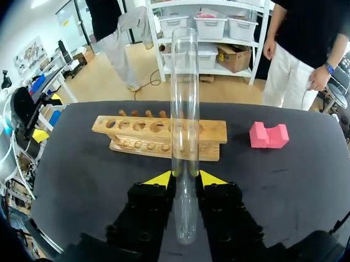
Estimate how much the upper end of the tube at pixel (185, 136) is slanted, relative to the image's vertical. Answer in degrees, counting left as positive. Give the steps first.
Ends: upper (186, 27); lower (186, 244)
Result: 0
